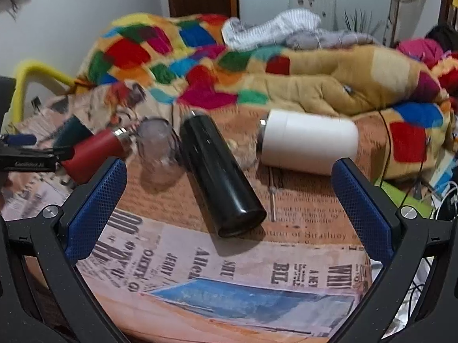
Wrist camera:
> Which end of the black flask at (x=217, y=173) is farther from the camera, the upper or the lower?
the upper end
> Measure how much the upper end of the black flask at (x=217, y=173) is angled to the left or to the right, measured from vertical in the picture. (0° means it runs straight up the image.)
27° to the left
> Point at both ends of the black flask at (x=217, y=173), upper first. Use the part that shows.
(x=188, y=115) and (x=247, y=231)
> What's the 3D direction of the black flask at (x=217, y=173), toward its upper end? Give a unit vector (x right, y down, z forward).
x=-0.38, y=-0.71, z=0.60
